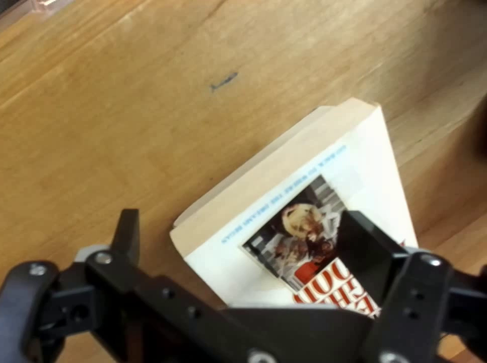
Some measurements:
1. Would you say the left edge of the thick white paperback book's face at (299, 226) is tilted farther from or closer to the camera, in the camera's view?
Closer to the camera.
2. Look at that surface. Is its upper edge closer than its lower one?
Yep.
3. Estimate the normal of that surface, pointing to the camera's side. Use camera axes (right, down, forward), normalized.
x=0.39, y=0.41, z=-0.83
